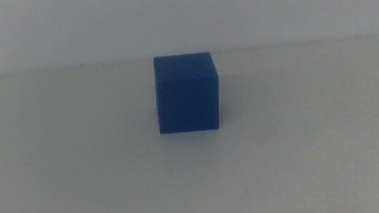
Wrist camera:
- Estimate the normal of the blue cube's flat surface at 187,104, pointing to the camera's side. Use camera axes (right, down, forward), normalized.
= x=0.07, y=0.61, z=-0.79
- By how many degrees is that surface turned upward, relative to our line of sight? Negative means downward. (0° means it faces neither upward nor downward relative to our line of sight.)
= -37
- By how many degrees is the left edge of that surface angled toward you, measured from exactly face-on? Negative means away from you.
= 5
